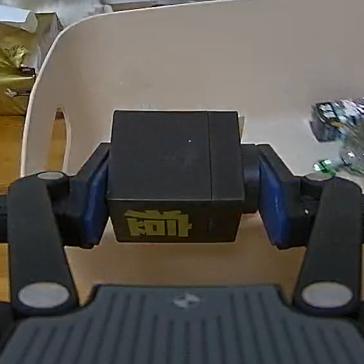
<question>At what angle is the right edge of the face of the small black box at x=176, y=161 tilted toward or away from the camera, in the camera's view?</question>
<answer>Toward by 2°</answer>
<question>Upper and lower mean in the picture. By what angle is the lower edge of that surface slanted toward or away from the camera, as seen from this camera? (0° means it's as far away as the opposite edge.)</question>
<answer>Toward by 34°</answer>
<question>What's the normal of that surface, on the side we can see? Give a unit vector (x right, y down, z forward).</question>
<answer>(-0.02, -0.52, -0.85)</answer>
